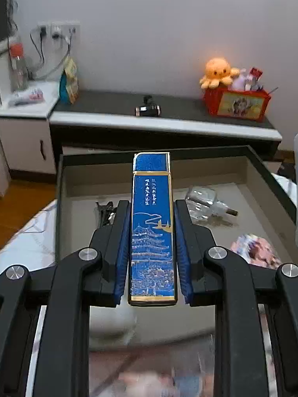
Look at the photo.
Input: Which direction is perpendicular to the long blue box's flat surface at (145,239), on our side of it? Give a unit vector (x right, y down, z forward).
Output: x=0.02, y=-0.58, z=-0.81
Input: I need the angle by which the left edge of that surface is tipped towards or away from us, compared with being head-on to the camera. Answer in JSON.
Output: {"direction": "towards", "degrees": 1}
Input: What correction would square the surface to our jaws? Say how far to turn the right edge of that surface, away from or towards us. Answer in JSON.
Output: {"turn": "towards", "degrees": 1}
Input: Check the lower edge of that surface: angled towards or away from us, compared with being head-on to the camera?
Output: Towards.
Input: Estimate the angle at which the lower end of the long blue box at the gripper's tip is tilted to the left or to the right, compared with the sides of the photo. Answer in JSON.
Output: {"direction": "left", "degrees": 1}
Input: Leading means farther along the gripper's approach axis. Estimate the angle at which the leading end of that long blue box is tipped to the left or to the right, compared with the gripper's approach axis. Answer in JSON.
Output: {"direction": "right", "degrees": 2}
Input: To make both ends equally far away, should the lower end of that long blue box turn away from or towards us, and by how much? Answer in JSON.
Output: {"turn": "away", "degrees": 32}
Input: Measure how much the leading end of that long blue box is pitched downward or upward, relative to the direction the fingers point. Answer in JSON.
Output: {"direction": "up", "degrees": 26}
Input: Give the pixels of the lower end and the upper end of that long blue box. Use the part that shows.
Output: (151,306) and (153,151)
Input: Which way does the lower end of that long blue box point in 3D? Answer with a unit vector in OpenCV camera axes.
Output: x=-0.02, y=0.81, z=-0.58
